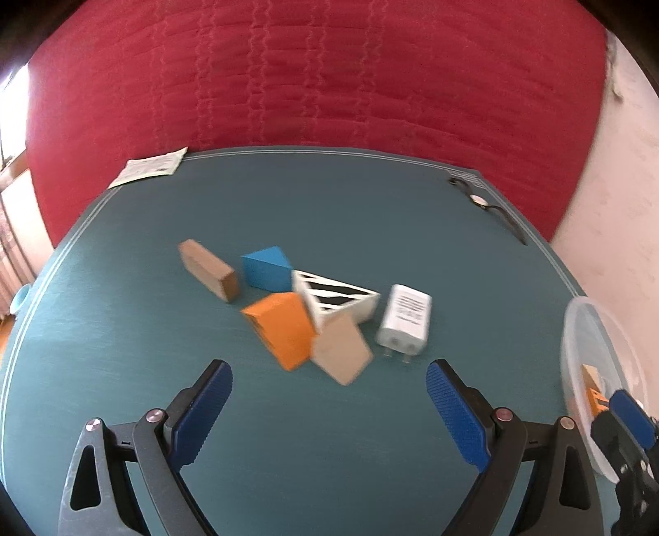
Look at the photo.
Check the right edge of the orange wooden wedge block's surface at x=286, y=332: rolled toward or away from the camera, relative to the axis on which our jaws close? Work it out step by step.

Normal (right, down, forward): (0.49, -0.12, -0.87)
Line between the fingertips: (1.00, 0.01, 0.01)
Result: Away.

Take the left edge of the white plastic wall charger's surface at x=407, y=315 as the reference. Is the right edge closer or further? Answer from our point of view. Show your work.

Normal (right, down, forward): (0.13, -0.71, -0.69)
Result: Further.

